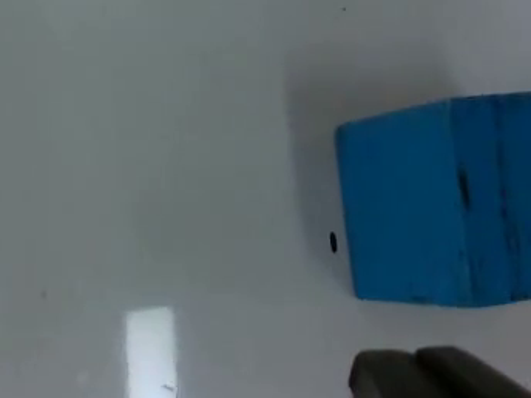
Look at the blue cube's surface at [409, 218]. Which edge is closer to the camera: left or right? Right.
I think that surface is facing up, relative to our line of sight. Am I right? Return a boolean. False
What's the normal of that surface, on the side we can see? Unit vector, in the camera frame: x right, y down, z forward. (-0.91, 0.09, -0.40)
